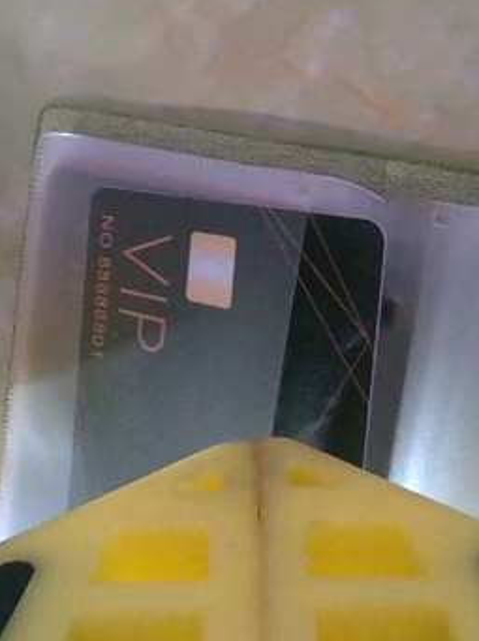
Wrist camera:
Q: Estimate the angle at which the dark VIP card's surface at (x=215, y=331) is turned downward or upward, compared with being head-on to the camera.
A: Down by 11°.
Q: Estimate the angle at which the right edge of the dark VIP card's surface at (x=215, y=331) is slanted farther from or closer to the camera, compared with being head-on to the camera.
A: Closer by 34°.
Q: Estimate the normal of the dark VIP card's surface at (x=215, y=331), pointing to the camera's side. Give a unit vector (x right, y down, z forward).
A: (-0.53, 0.14, -0.84)
